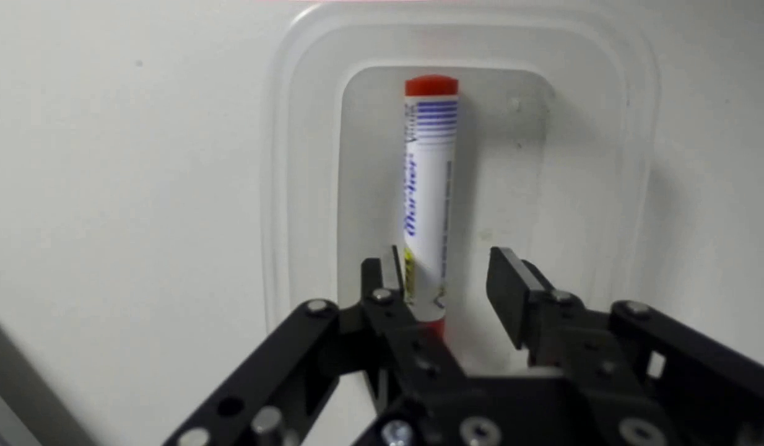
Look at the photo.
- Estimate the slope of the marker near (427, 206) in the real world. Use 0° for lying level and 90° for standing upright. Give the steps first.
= Ends: upper (433, 75); lower (420, 334)
Axis, lower to upper (right, down, forward): [0.02, -0.96, -0.27]
Up: [-0.09, 0.30, -0.95]
Result: 2 degrees
